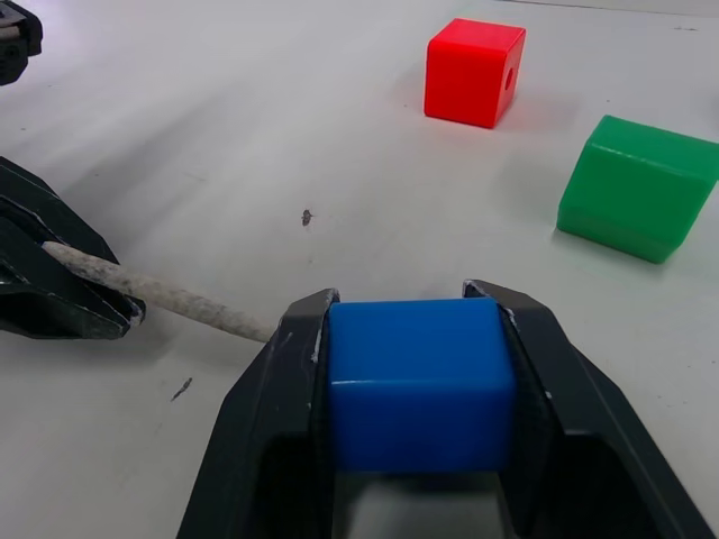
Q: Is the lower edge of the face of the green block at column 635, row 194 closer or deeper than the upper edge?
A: deeper
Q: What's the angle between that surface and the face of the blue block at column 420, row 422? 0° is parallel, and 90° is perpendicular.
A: 30°
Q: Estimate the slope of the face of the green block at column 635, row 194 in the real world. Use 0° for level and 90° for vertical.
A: 76°
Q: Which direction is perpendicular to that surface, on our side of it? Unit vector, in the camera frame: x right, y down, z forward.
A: x=-0.55, y=0.42, z=-0.72
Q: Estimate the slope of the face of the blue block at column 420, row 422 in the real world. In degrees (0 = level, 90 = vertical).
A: 75°
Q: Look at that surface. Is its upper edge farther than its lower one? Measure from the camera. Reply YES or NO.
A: NO
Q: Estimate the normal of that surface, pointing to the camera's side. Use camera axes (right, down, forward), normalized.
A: x=-0.06, y=0.49, z=-0.87
